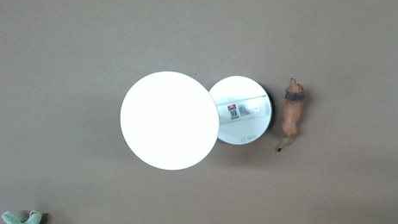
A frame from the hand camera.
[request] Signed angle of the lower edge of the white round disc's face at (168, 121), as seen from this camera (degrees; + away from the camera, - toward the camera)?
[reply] 3
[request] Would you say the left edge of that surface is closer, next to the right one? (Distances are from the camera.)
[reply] no
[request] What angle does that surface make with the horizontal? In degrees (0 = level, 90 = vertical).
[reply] 8 degrees
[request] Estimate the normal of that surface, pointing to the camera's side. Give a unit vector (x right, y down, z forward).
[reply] [-0.14, 0.02, -0.99]
